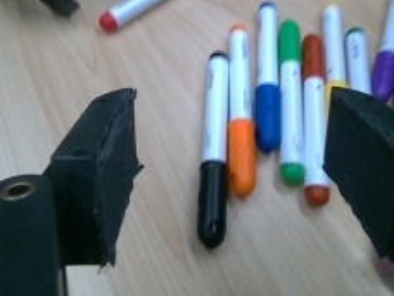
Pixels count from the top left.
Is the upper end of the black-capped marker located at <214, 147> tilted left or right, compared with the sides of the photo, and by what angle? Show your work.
Ends: upper <217, 52>; lower <211, 248>
Result: right by 2°
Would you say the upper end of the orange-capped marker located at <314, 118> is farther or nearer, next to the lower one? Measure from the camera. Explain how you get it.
Ends: upper <313, 33>; lower <315, 206>
Axis, lower to upper (right, down, forward): x=0.17, y=-0.88, z=0.45
Result: farther
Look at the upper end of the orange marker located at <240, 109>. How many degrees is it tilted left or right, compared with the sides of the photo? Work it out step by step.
Ends: upper <239, 24>; lower <242, 196>
Result: left by 1°
